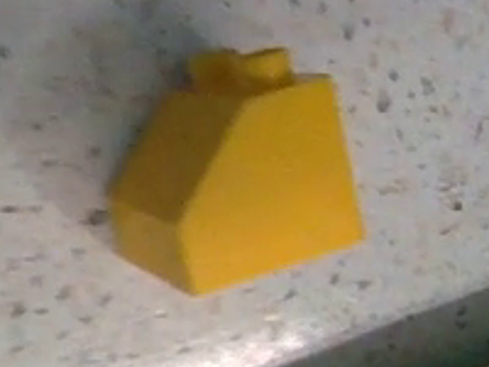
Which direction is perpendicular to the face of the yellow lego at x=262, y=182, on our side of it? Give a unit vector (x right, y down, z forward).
[0.42, 0.10, -0.90]
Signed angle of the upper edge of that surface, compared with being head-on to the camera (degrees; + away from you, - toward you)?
-6
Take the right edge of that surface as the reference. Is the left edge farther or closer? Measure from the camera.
closer
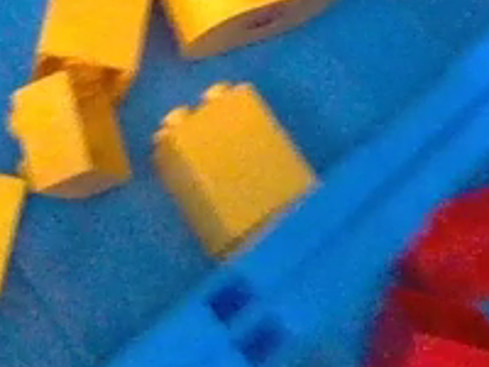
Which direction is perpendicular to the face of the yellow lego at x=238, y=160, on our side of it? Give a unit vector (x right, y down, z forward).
[0.22, -0.29, -0.93]
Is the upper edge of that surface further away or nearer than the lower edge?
further away
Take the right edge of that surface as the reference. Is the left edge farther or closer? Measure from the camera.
closer
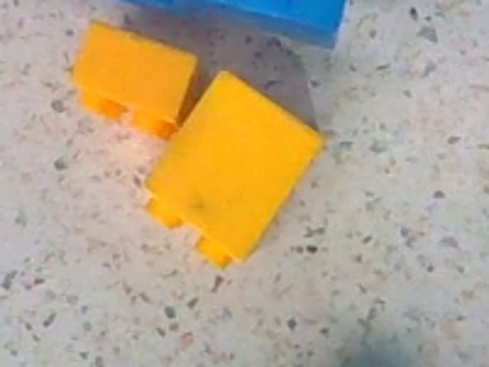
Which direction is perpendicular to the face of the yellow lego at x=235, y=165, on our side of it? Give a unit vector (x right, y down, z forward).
[-0.05, 0.00, -1.00]
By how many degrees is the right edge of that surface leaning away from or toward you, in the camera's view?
3° toward
